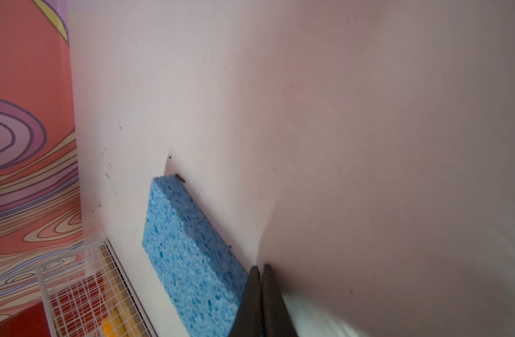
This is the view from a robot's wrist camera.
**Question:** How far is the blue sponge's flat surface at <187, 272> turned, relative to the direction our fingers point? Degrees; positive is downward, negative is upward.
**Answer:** -15

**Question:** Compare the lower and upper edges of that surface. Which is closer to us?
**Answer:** the upper edge

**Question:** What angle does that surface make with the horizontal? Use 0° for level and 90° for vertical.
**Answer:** 2°

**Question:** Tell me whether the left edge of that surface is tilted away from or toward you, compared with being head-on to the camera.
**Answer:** away from me

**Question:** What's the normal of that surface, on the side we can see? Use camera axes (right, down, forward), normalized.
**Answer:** (-0.62, 0.17, -0.76)

